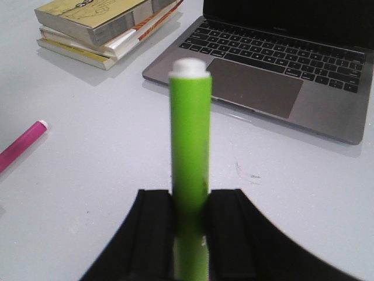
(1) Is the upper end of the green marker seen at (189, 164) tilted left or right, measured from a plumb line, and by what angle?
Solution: 5 deg right
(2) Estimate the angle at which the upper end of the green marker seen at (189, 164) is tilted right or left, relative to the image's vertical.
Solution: 0 deg
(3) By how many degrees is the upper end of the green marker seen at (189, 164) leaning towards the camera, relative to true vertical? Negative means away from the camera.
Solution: -33
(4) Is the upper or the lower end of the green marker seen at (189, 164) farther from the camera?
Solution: Lower
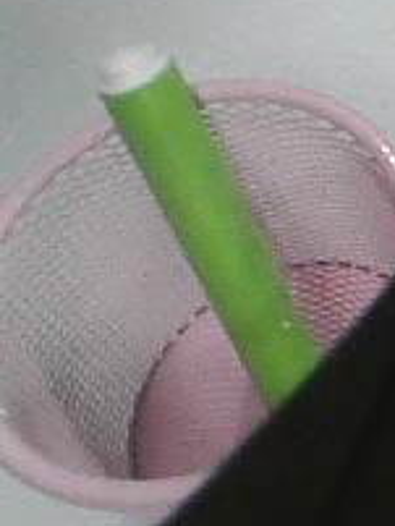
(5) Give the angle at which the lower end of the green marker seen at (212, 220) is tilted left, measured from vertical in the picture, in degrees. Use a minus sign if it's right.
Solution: -27
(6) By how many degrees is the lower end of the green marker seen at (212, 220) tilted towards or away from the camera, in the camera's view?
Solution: 31 deg away
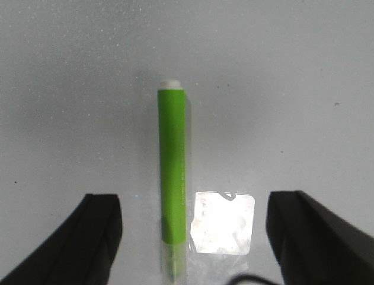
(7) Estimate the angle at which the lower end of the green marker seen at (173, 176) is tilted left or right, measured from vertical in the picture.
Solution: 1 deg right
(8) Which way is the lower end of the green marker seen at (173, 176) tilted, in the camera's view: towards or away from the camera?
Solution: Away
